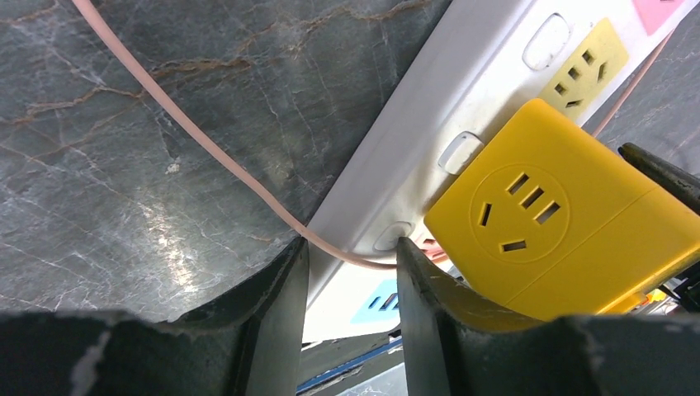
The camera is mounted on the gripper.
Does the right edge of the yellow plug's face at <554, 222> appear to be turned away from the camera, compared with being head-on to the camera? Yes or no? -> no
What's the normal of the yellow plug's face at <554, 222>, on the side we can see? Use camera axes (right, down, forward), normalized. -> [-0.72, -0.11, -0.69]
